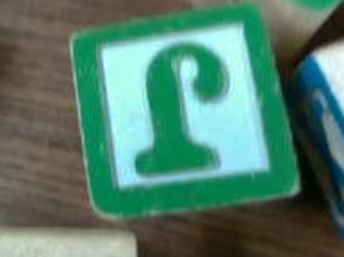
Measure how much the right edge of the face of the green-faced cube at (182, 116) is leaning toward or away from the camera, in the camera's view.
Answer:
2 degrees away
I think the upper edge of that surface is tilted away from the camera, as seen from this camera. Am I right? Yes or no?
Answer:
yes
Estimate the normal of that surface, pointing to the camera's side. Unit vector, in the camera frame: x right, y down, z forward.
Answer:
(0.02, -0.15, -0.99)
